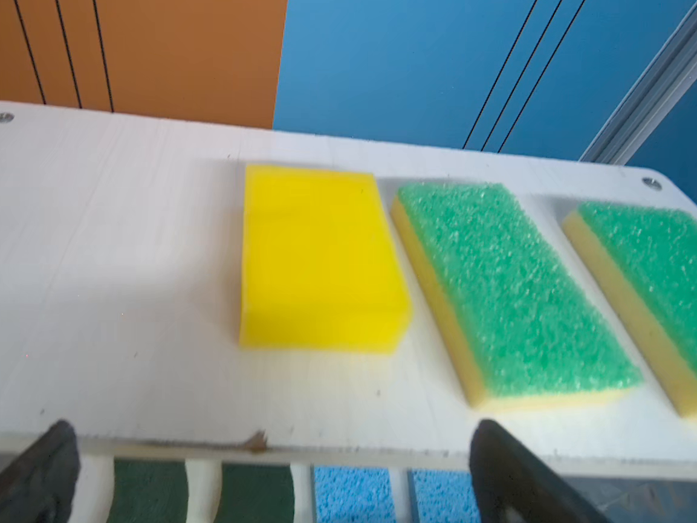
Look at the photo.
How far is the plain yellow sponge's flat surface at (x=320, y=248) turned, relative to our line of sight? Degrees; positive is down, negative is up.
-42
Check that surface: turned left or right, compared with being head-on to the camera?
right
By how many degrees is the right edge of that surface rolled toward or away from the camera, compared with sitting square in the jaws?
7° away from the camera
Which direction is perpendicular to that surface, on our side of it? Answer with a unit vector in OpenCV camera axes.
[0.25, -0.63, -0.73]
